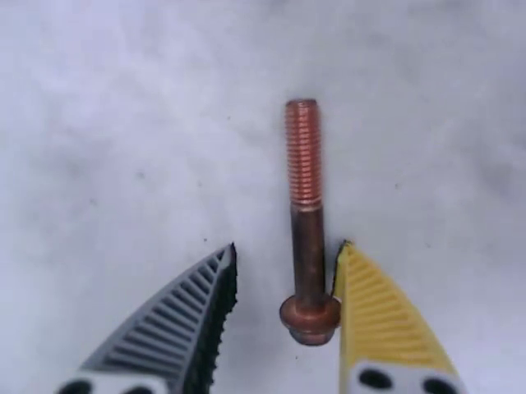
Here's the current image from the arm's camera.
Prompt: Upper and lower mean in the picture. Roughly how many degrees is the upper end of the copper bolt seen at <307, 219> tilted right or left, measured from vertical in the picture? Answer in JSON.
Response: {"direction": "left", "degrees": 2}

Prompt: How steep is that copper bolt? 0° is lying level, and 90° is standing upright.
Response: 5°.

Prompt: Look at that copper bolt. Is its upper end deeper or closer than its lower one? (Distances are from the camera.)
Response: Closer.

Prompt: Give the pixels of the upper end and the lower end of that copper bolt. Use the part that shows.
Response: <302, 99> and <312, 345>

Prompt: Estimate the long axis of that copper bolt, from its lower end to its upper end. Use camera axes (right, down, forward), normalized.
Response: (-0.07, -0.96, -0.26)

